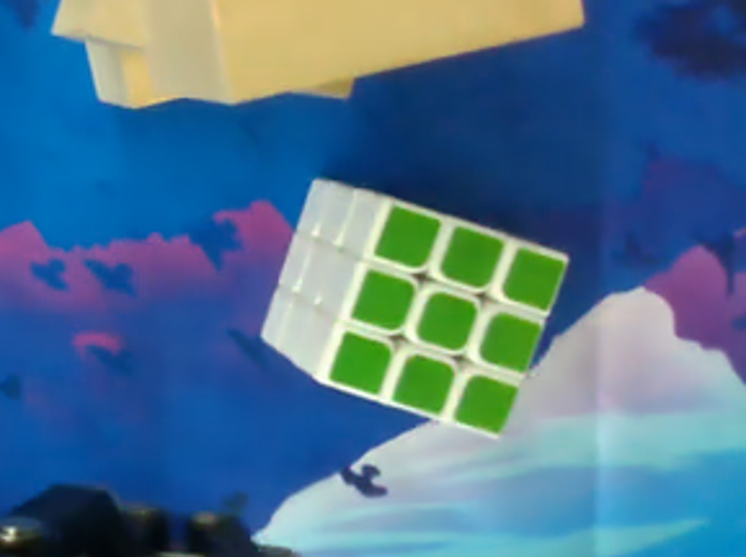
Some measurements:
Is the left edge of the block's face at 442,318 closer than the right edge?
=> Yep
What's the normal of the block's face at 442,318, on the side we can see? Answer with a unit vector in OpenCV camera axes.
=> [0.36, 0.19, -0.91]
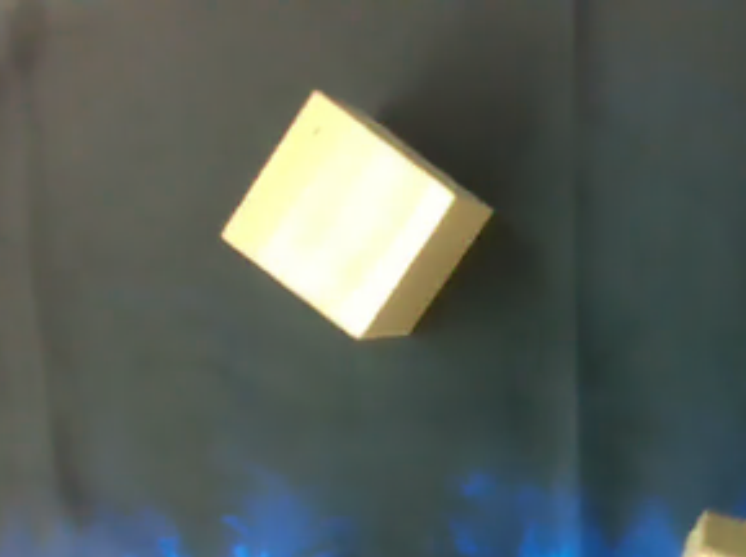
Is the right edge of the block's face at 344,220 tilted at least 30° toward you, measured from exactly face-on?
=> Nope
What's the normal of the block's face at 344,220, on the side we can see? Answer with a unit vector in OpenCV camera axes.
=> [-0.31, -0.01, -0.95]
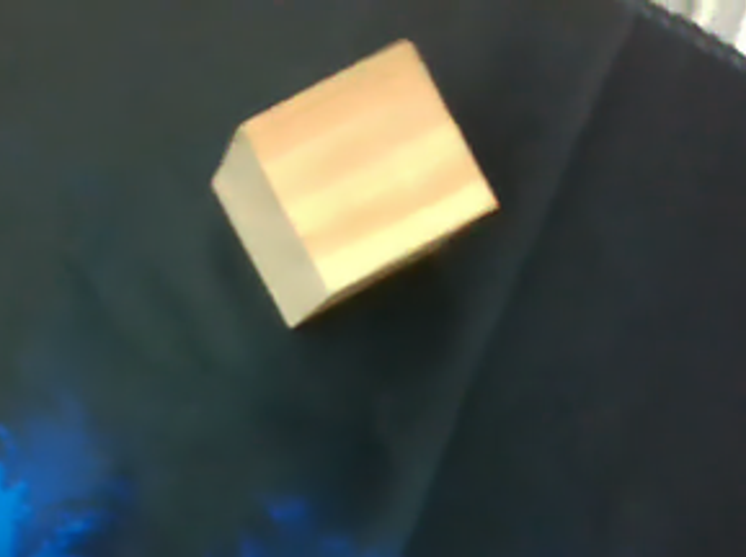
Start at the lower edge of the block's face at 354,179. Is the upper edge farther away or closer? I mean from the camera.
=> Farther away
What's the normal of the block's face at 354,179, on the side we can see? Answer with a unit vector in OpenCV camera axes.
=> [0.27, -0.20, -0.94]
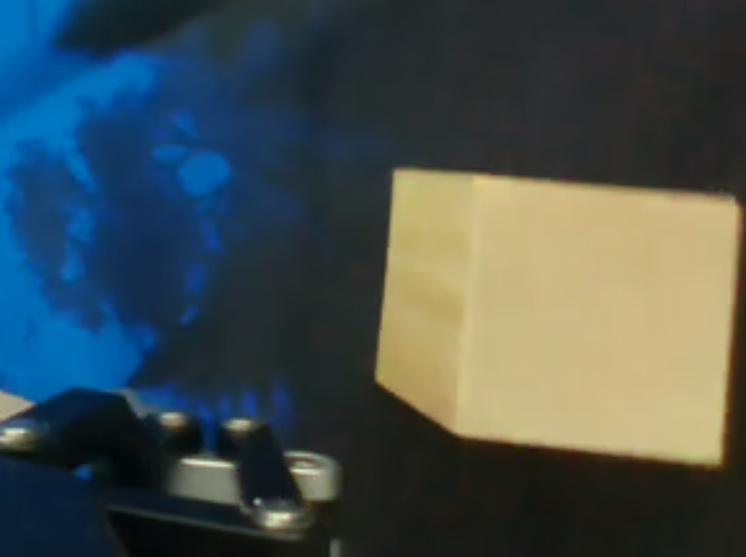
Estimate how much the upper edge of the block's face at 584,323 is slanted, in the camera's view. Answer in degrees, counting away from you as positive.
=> -7
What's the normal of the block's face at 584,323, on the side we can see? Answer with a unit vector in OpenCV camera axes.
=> [0.27, 0.09, -0.96]
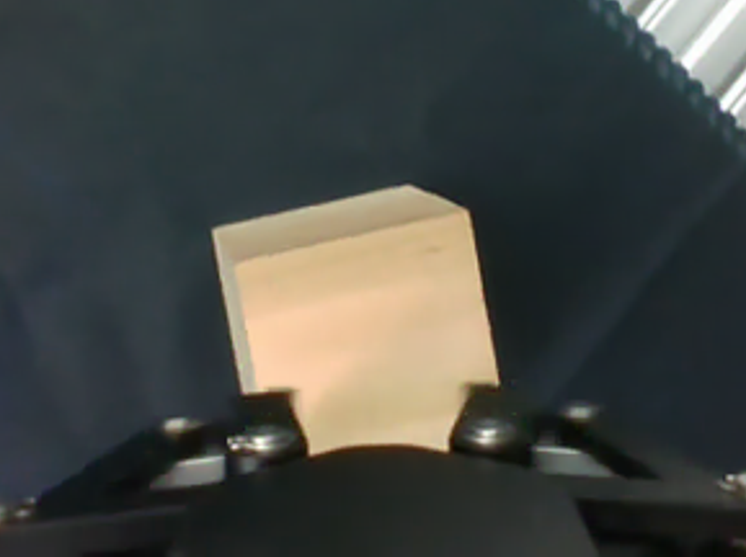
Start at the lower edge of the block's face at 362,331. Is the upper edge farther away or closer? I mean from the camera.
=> Closer
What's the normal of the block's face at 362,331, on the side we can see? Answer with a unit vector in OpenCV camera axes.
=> [0.22, 0.19, -0.96]
